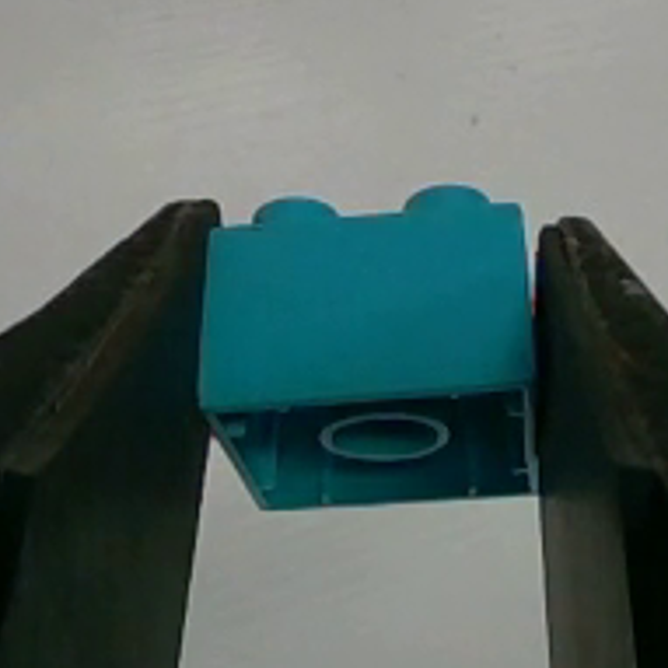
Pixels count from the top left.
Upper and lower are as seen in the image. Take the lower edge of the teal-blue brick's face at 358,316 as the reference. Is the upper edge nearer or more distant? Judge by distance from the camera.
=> More distant.
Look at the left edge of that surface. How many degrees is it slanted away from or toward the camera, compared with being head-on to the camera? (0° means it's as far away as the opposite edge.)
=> Away by 6 deg.
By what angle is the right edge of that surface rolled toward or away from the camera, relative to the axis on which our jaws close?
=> Toward by 4 deg.
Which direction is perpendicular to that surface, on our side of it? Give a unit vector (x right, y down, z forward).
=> x=-0.12, y=-0.35, z=-0.93
